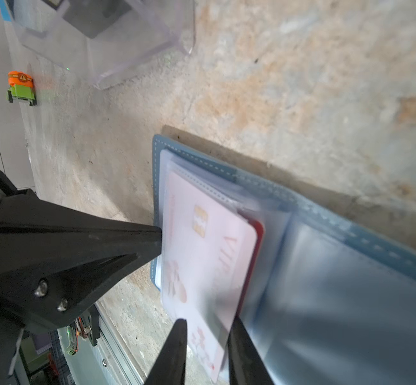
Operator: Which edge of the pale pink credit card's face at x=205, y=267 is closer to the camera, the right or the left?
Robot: the right edge
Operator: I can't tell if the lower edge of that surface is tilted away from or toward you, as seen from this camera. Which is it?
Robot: away from me
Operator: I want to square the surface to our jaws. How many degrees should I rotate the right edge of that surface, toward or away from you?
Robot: turn it 53 deg away from me
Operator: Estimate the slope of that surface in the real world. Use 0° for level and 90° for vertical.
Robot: 8 deg
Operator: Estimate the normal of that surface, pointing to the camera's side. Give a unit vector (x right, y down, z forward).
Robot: (-0.78, 0.14, -0.60)
